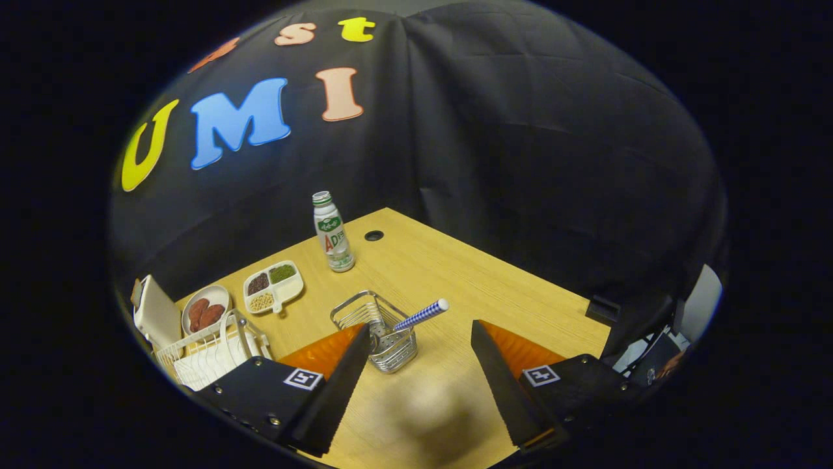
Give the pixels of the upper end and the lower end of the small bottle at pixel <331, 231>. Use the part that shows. <319, 191> and <345, 270>
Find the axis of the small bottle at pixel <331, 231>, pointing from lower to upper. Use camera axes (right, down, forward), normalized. [-0.10, -0.89, -0.45]
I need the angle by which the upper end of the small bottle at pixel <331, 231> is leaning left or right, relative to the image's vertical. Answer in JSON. {"direction": "left", "degrees": 18}
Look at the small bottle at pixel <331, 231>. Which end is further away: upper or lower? Lower
